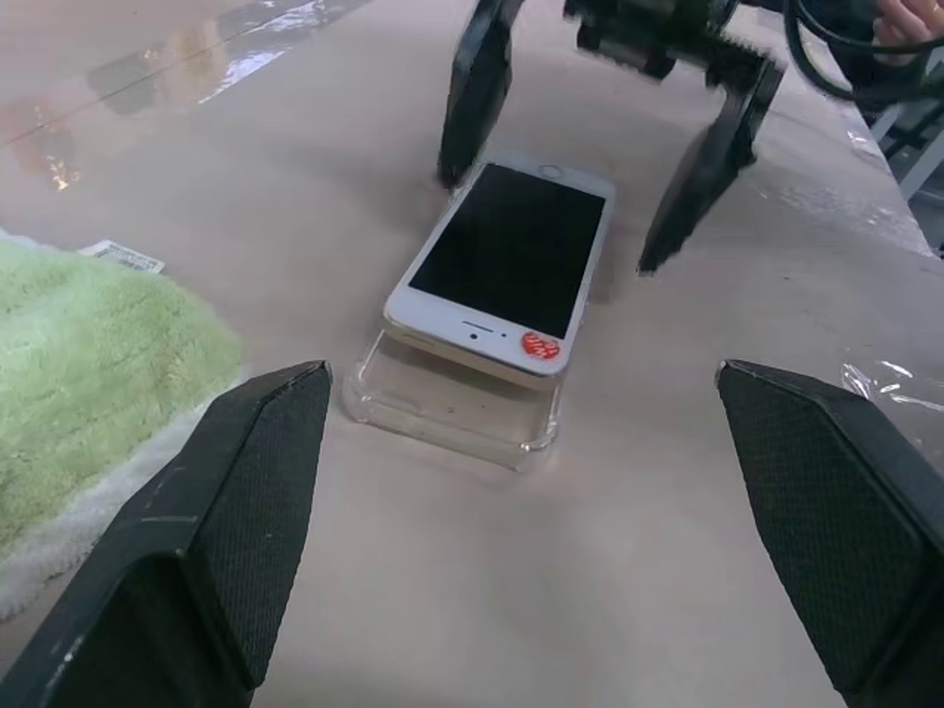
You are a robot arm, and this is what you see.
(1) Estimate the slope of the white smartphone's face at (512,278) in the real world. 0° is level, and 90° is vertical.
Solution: 2°.
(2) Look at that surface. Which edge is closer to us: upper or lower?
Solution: Lower.
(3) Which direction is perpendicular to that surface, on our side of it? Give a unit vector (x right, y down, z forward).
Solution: (0.17, -0.66, -0.73)
